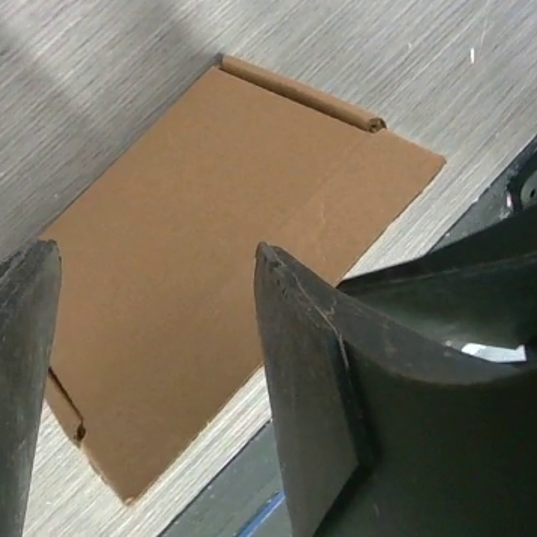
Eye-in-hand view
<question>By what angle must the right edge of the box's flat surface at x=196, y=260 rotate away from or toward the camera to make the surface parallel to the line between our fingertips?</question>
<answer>turn it away from the camera by 28 degrees</answer>
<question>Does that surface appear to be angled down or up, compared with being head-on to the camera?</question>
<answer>up</answer>
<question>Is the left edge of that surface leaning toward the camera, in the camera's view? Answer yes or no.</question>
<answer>no</answer>
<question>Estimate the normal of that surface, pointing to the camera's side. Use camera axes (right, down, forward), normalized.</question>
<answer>(-0.33, -0.49, -0.81)</answer>
